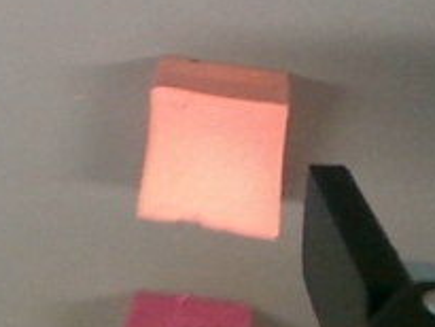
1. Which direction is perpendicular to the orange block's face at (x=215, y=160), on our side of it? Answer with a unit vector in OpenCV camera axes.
[-0.09, 0.30, -0.95]
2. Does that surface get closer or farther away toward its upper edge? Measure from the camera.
Closer.
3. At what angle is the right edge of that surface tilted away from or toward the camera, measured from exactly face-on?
Toward by 5°.
